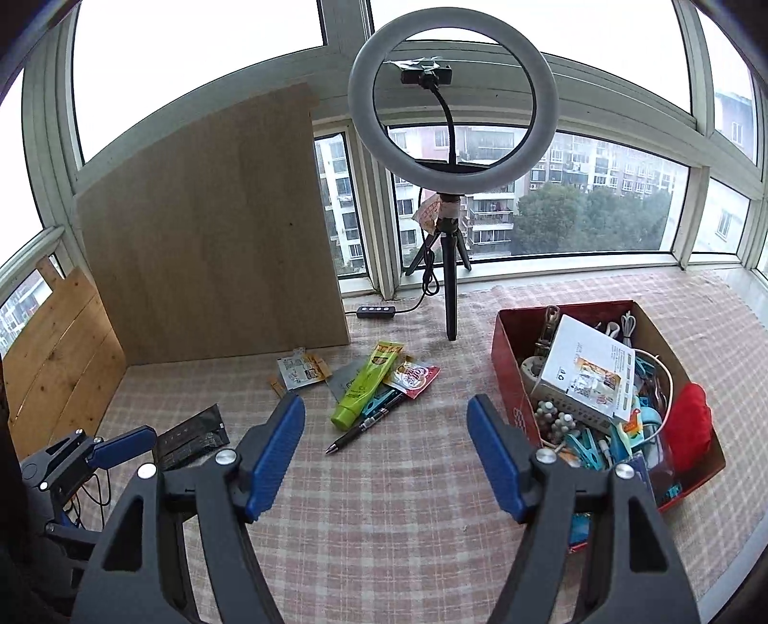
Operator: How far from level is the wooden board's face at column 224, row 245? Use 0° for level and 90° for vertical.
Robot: 78 degrees.
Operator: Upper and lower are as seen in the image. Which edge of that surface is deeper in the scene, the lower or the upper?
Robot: Lower.
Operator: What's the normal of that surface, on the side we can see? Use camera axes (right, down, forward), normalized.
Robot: x=0.02, y=0.44, z=-0.90
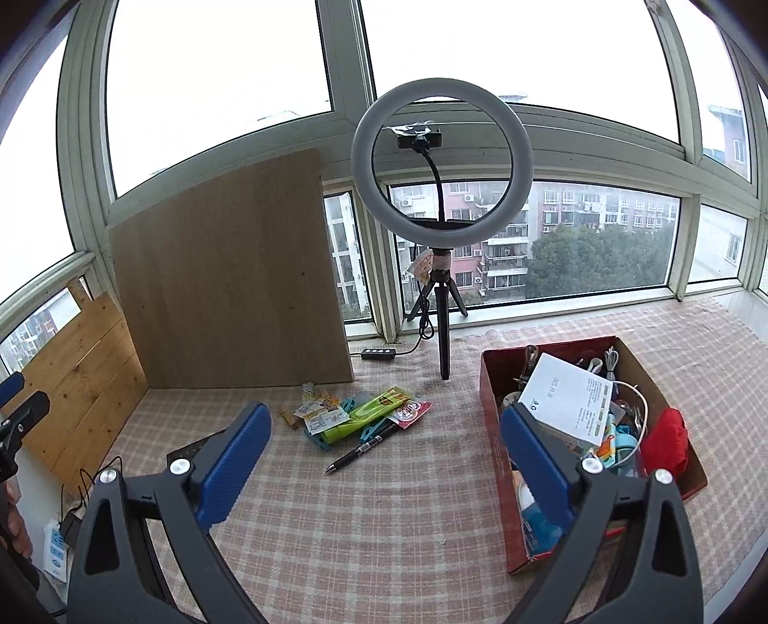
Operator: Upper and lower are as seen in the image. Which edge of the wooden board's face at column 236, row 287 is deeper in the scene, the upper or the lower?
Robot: Lower.
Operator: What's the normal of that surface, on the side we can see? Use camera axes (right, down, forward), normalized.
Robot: x=-0.03, y=0.30, z=-0.95
